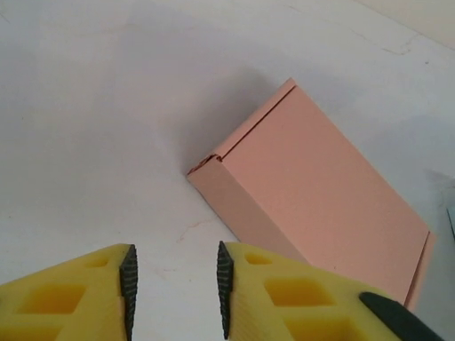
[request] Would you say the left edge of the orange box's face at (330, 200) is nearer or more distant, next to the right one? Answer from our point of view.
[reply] nearer
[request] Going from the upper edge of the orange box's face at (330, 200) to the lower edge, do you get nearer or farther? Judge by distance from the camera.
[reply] nearer
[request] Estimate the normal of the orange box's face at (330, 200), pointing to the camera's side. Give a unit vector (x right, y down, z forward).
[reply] x=0.50, y=-0.33, z=-0.80
